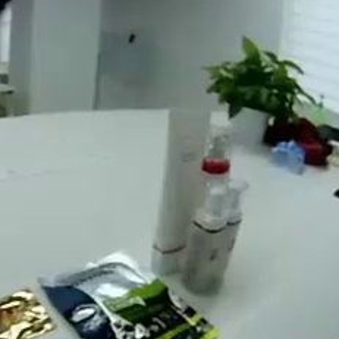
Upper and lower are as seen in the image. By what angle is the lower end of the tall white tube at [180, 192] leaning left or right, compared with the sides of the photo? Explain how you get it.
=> Ends: lower [165, 276]; upper [190, 108]
Result: left by 8 degrees
